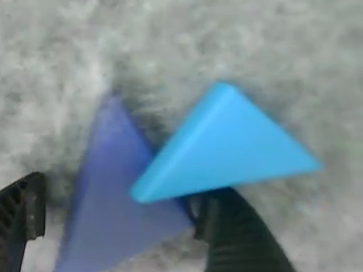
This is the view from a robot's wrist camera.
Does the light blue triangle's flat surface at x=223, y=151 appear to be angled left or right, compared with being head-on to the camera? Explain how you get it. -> Normal (right, down, forward): [0.19, 0.45, -0.87]
Result: right
